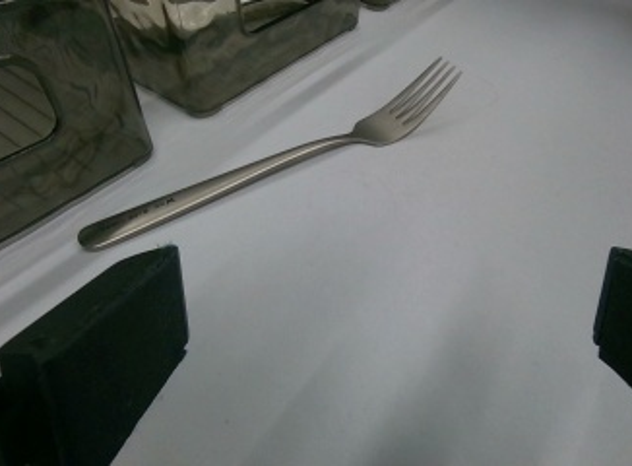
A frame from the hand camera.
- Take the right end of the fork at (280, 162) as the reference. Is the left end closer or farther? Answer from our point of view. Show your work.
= Ends: left (80, 242); right (466, 90)
Axis, right to left (right, down, forward): x=-0.83, y=0.42, z=-0.37
Result: Closer
